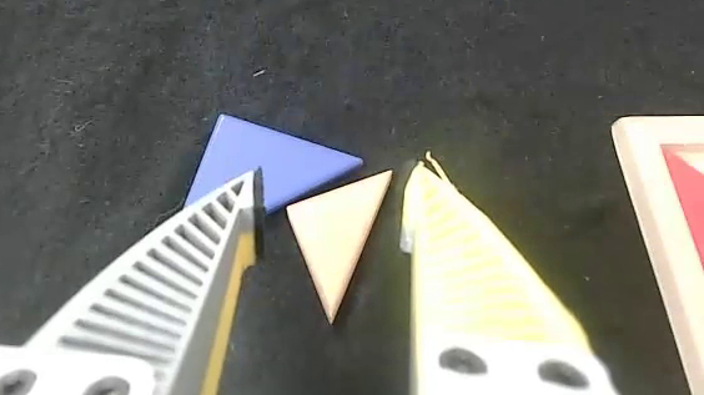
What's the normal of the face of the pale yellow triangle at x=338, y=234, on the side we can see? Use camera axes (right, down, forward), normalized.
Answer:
[0.15, -0.30, -0.94]
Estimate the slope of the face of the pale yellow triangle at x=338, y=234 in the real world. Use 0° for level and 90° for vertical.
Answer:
0 degrees
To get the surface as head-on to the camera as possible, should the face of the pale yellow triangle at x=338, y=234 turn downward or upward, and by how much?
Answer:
turn it down by 14 degrees
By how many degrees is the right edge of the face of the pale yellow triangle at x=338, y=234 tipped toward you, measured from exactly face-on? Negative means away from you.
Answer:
-7
